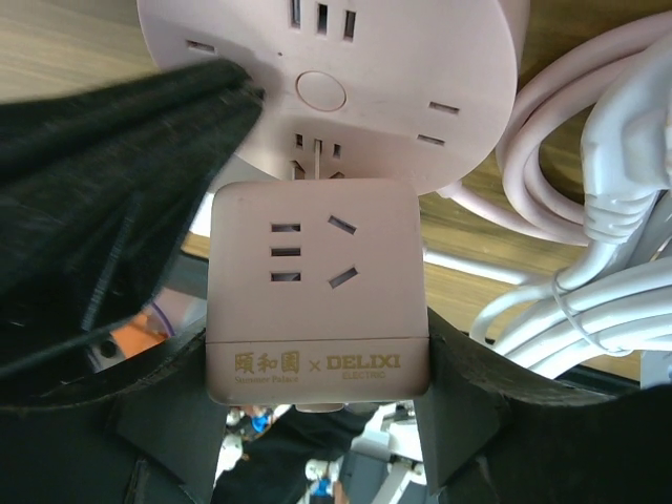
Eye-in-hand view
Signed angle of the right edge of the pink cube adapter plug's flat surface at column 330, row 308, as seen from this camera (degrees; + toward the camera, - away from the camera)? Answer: -1
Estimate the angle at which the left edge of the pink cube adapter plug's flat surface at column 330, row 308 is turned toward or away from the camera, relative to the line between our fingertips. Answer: 3° toward
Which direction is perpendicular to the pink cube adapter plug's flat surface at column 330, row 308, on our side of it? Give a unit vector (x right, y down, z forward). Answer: (0.03, -0.19, -0.98)
